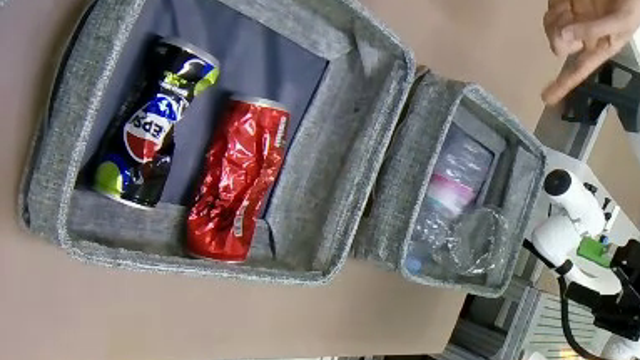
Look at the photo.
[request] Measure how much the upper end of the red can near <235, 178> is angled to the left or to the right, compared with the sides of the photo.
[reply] right by 18°
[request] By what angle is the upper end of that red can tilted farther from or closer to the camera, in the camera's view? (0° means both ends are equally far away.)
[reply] closer by 4°
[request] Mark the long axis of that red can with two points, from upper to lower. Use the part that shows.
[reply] <263, 99> and <212, 260>
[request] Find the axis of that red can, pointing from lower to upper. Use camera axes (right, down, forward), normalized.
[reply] (0.31, -0.95, -0.04)
